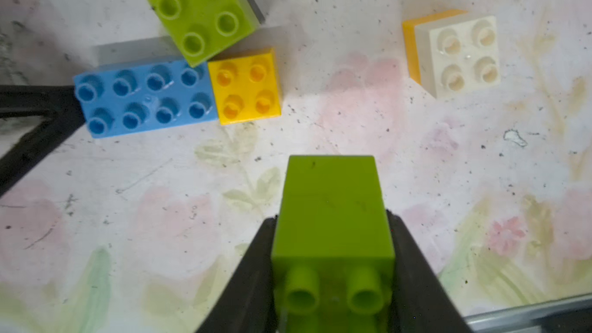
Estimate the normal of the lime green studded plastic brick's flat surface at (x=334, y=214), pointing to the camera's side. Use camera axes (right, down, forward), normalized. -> x=-0.06, y=-0.74, z=-0.67
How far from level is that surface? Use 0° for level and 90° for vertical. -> 78°
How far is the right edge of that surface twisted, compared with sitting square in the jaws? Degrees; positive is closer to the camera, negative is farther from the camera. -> 1
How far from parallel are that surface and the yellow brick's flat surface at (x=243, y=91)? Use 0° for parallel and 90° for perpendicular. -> 77°
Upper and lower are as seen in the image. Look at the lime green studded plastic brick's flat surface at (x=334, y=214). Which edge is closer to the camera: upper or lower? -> the lower edge
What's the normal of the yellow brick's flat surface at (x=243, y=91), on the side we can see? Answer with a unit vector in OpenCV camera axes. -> x=0.01, y=0.49, z=-0.87
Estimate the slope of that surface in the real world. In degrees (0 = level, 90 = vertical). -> 2°
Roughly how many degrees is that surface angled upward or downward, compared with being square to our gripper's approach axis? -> upward by 14°
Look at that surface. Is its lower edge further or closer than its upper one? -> further
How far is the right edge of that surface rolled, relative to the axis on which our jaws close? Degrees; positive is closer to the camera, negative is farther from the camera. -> -7
